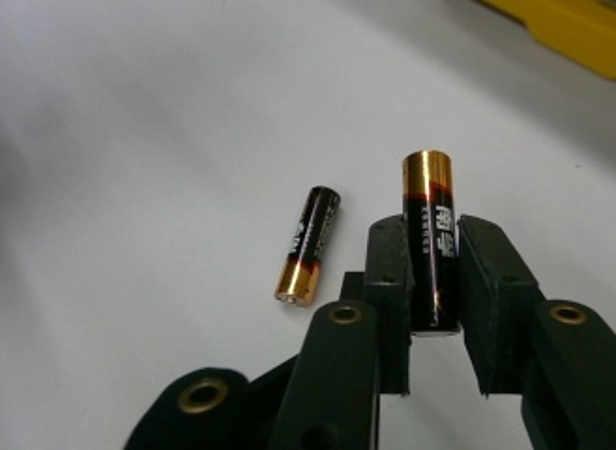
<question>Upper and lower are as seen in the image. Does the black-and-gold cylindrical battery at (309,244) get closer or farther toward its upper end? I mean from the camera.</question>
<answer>farther</answer>
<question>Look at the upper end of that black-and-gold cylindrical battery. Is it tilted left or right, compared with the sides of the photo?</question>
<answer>right</answer>
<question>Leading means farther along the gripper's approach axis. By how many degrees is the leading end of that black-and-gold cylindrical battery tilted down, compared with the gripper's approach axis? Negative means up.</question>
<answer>-47</answer>
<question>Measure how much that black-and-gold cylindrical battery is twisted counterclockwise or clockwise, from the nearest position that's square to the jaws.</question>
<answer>clockwise by 14 degrees</answer>
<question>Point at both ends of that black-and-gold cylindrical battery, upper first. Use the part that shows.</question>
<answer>(326,187) and (292,303)</answer>
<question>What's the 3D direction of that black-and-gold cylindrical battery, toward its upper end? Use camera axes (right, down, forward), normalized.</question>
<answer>[0.27, -0.89, 0.38]</answer>
